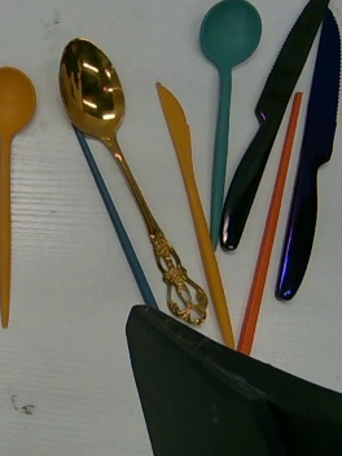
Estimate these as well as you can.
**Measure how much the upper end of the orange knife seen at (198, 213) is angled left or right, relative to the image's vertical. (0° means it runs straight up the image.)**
13 deg left

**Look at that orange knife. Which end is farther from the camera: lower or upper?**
The upper end

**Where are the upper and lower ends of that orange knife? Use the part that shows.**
(166, 80) and (230, 348)

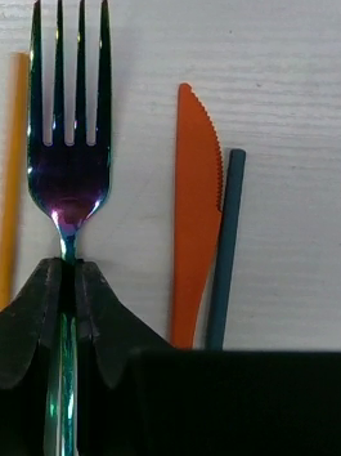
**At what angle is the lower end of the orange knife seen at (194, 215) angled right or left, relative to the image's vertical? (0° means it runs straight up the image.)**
4 deg left

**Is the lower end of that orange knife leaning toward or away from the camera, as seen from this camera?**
Away from the camera

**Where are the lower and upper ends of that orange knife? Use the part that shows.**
(185, 348) and (202, 84)

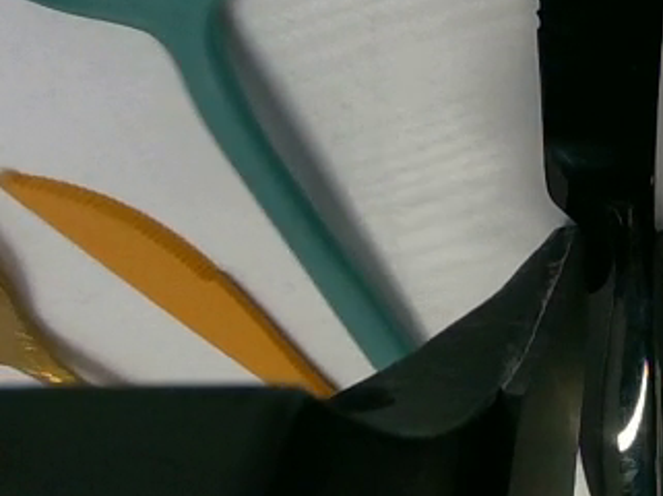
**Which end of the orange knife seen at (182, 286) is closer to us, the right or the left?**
The left end

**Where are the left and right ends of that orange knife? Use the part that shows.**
(16, 161) and (329, 396)

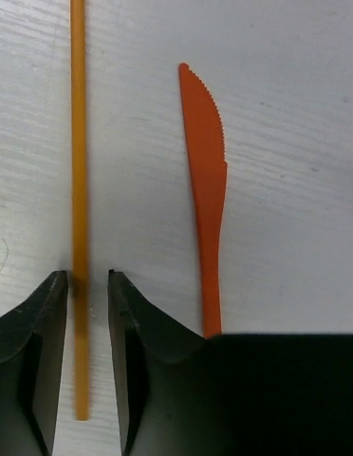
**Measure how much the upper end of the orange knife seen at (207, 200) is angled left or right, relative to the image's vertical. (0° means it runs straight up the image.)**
3 deg left

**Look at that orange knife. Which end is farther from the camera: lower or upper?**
The lower end

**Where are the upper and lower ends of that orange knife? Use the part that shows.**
(199, 60) and (213, 336)

